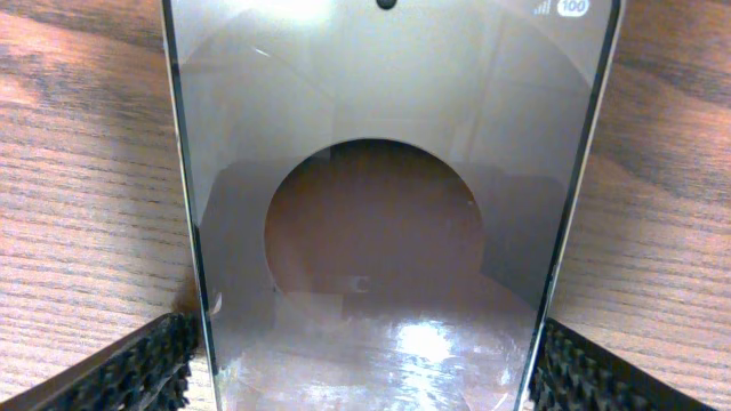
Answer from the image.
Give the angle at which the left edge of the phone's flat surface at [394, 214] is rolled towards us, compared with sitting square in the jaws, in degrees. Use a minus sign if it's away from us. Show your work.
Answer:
Normal (right, down, forward): x=-0.01, y=0.34, z=-0.94
Line between the fingertips: x=1.00, y=0.01, z=-0.01
Result: 0
